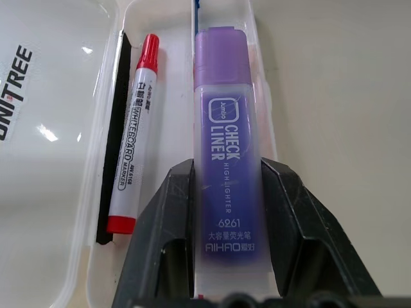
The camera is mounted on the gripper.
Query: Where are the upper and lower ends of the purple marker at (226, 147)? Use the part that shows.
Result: (221, 26) and (231, 265)
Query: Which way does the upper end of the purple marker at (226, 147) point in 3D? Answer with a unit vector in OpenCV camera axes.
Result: (-0.01, -0.93, 0.37)
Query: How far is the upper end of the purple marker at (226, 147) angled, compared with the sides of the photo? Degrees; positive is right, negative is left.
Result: -2
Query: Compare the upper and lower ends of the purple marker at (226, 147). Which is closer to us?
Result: Lower
